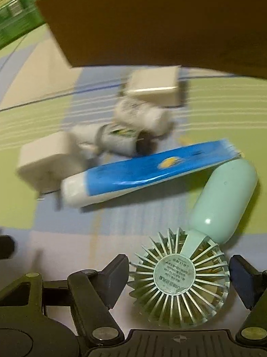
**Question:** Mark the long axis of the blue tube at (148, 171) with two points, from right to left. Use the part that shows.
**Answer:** (237, 146) and (60, 199)

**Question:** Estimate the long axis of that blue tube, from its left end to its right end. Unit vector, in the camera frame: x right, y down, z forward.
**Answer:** x=0.94, y=-0.28, z=-0.18

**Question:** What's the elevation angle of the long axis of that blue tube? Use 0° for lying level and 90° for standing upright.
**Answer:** 0°

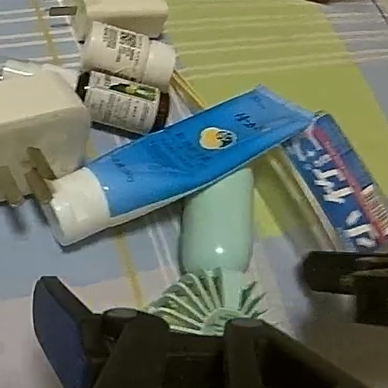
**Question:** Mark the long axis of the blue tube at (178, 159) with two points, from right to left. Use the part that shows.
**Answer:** (304, 95) and (48, 219)

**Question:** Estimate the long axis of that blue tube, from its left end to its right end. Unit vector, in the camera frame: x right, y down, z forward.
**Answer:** x=0.75, y=-0.38, z=0.54

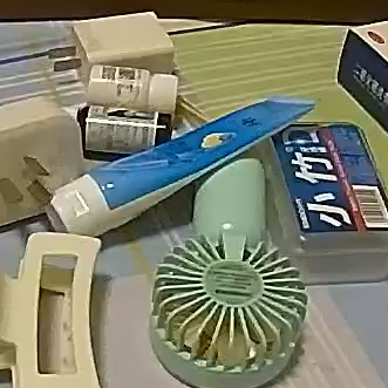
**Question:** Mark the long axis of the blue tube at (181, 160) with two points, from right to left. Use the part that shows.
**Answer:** (310, 96) and (52, 225)

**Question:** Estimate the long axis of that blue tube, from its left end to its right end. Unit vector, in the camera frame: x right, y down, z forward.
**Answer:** x=0.78, y=-0.41, z=0.47

